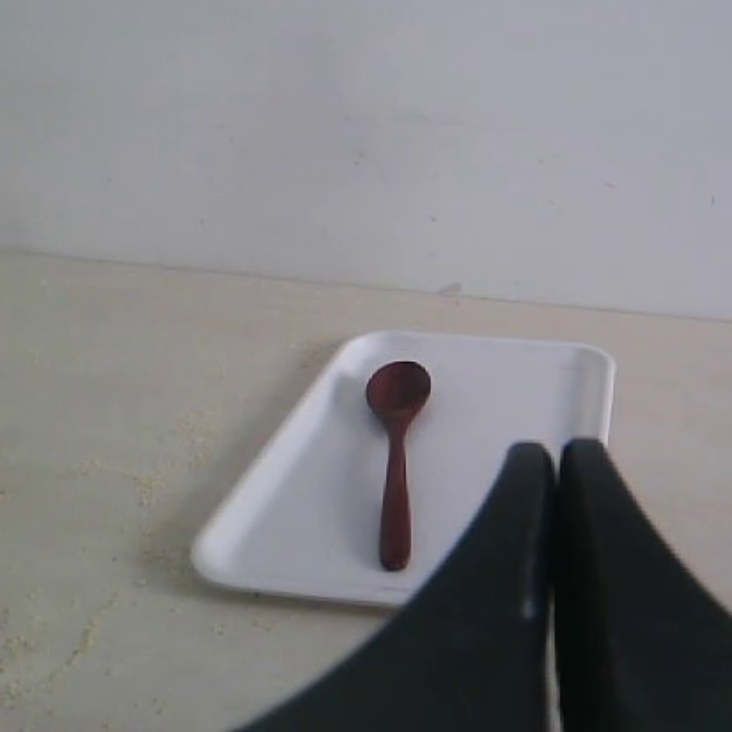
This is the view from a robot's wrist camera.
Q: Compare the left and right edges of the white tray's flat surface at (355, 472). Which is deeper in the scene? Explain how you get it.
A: Normal (right, down, forward): [-0.07, -0.87, -0.49]
Result: left
